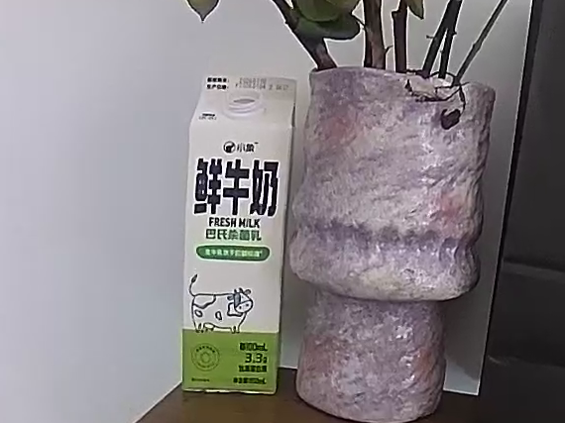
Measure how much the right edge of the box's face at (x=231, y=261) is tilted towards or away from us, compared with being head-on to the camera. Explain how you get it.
Normal (right, down, forward): x=-0.05, y=0.12, z=-0.99
Result: 6° towards us
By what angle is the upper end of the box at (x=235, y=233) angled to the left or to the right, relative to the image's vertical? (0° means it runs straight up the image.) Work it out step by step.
Ends: upper (x=245, y=76); lower (x=231, y=391)
Result: 3° to the right
